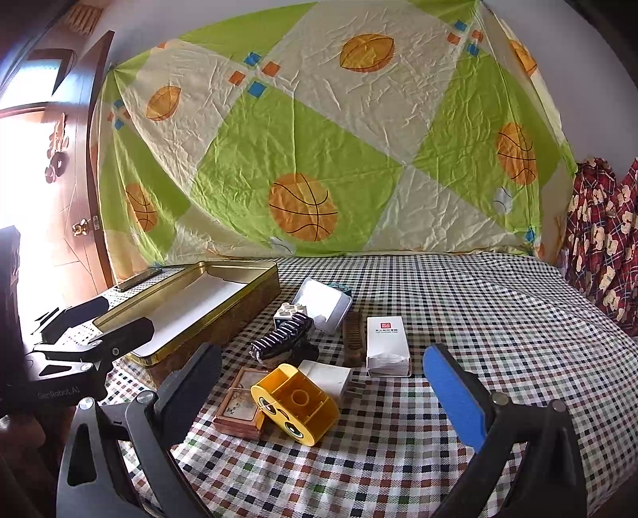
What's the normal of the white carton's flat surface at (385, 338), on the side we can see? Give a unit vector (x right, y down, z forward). (-0.07, -0.96, -0.27)
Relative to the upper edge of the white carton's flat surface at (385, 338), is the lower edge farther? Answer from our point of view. No.
